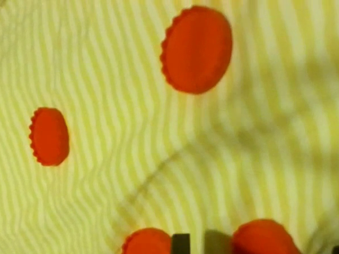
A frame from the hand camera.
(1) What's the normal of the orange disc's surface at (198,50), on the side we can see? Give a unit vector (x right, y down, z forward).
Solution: x=-0.65, y=-0.01, z=-0.76
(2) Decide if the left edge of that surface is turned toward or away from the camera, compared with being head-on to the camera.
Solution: away
